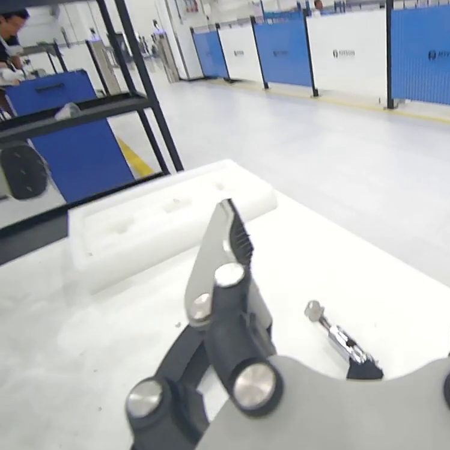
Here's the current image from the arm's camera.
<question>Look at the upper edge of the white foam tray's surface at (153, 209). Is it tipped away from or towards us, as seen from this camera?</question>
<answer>Away from us.</answer>
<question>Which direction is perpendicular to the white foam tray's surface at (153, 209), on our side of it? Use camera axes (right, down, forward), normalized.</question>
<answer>[-0.27, -0.79, -0.56]</answer>
